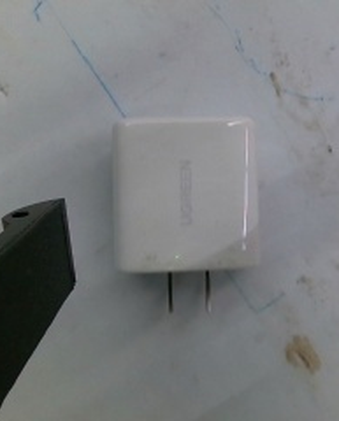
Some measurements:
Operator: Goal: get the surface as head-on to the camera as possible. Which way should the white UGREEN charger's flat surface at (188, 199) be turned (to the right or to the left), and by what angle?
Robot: 0 degrees
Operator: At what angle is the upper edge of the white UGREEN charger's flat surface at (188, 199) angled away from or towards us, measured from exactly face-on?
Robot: away by 4 degrees
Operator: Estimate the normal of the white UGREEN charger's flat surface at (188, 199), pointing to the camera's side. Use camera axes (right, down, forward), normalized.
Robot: [-0.06, -0.05, -1.00]
